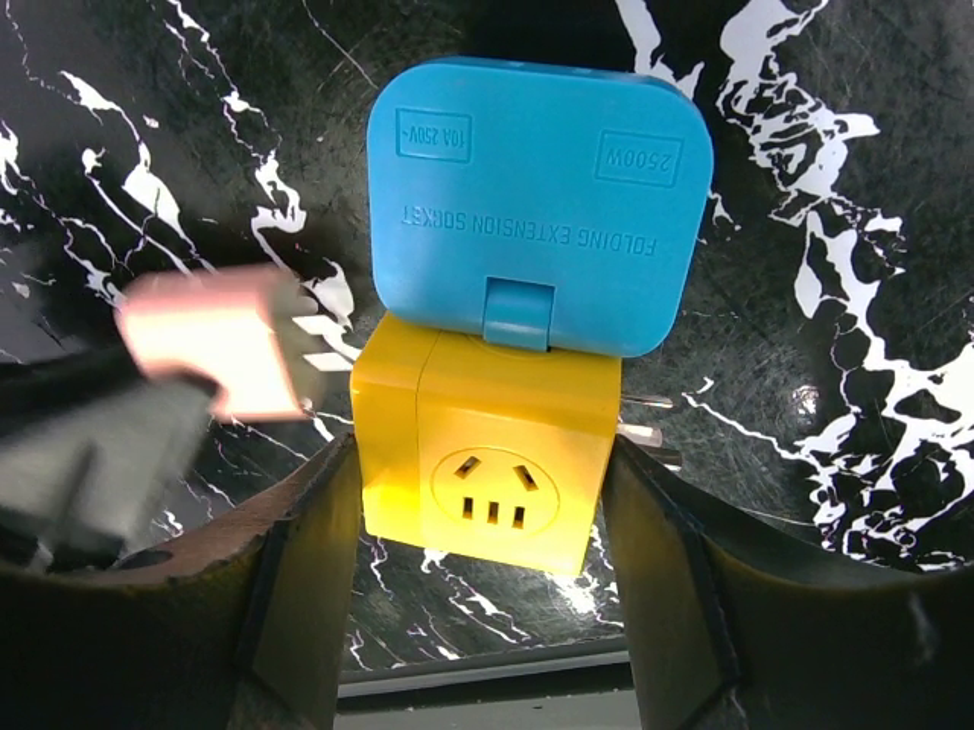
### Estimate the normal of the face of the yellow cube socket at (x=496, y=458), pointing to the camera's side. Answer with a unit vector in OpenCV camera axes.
(-0.19, 0.54, -0.82)

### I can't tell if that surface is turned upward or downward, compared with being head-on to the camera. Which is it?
Down.

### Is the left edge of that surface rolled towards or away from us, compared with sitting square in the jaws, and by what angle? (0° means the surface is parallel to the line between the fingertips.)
Away by 10 degrees.

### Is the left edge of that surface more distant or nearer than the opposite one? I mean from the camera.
More distant.

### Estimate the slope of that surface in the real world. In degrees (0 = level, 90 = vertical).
3 degrees.

